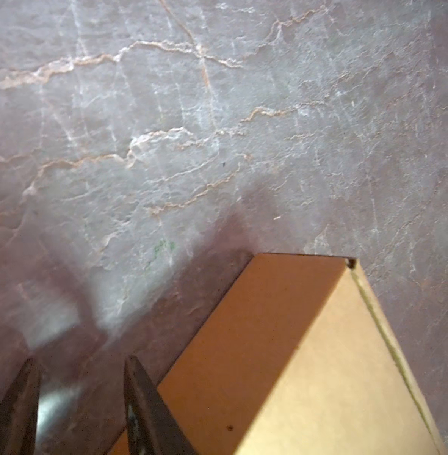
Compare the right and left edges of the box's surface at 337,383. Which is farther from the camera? right
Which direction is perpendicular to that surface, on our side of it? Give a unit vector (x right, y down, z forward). [0.78, -0.04, -0.63]
